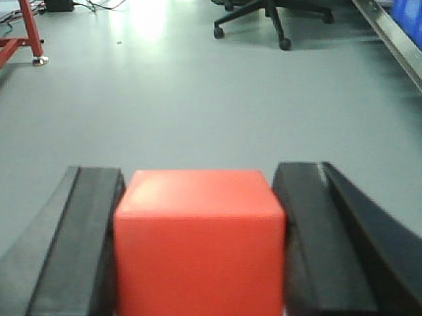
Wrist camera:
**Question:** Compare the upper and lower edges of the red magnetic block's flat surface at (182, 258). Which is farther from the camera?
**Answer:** lower

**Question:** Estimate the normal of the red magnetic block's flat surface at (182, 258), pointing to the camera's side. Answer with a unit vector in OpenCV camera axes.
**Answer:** [0.05, 0.30, -0.95]

